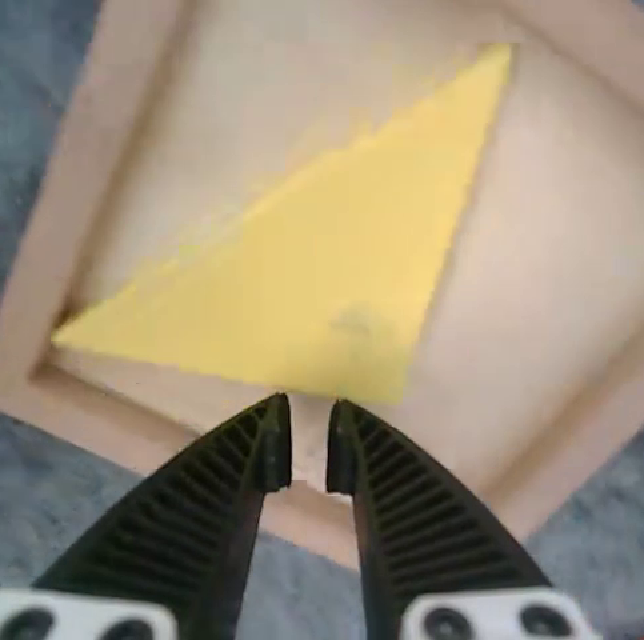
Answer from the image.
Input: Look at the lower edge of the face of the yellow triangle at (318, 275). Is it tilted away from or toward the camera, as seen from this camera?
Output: away
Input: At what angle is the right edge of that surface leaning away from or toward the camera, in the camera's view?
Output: toward by 1 deg
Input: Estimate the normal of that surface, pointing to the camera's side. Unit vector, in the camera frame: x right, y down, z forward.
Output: x=-0.01, y=0.47, z=-0.88
